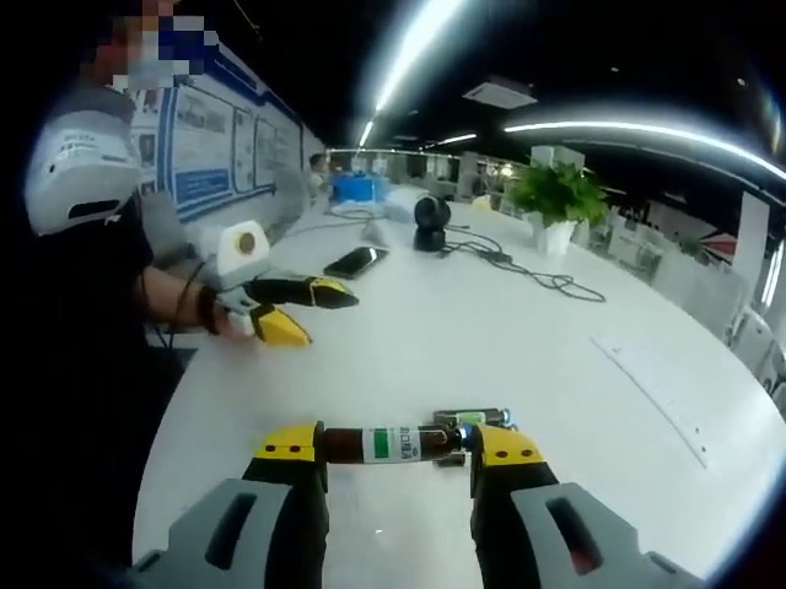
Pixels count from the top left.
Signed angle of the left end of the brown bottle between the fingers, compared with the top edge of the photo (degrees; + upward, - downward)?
-1

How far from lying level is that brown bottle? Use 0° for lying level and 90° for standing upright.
3 deg.

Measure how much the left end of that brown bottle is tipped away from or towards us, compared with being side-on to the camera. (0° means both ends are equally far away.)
Away from us by 1 deg.

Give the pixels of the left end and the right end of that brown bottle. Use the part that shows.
(322, 444) and (465, 441)

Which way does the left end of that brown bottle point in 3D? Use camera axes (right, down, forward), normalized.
[-1.00, 0.02, 0.00]

